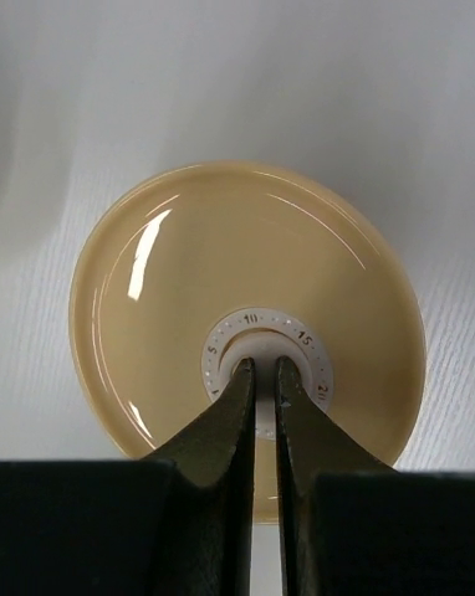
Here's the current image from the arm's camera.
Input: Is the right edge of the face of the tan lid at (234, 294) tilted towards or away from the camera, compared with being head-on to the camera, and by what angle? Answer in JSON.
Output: {"direction": "towards", "degrees": 14}
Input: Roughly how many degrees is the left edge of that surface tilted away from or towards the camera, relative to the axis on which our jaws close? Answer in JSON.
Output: {"direction": "away", "degrees": 10}
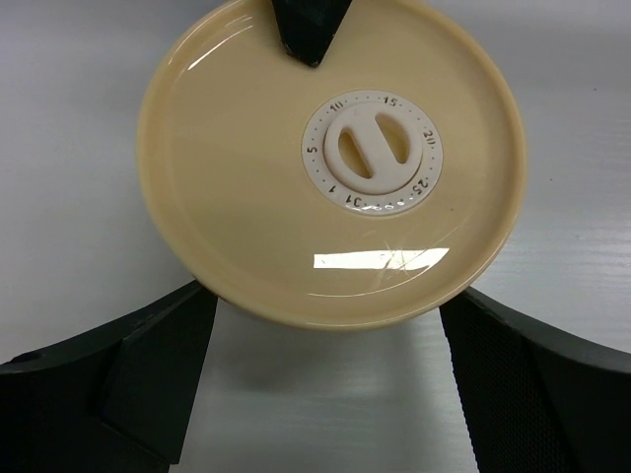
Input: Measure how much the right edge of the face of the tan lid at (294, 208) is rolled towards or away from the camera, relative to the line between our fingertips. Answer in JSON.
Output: {"direction": "away", "degrees": 4}
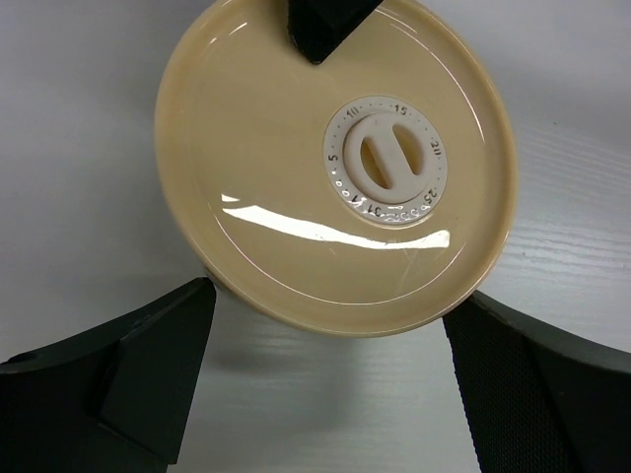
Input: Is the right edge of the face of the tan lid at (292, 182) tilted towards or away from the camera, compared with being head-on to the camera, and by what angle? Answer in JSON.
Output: {"direction": "away", "degrees": 10}
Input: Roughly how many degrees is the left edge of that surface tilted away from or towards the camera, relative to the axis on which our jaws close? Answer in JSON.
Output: {"direction": "towards", "degrees": 15}
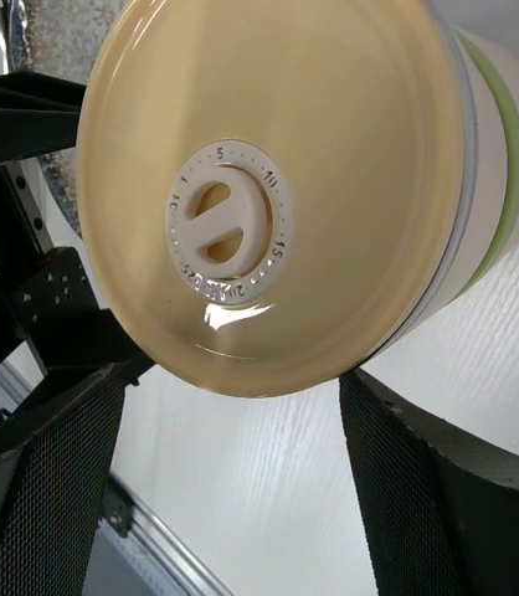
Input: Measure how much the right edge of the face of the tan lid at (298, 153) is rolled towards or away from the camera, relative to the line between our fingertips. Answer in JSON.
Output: {"direction": "towards", "degrees": 36}
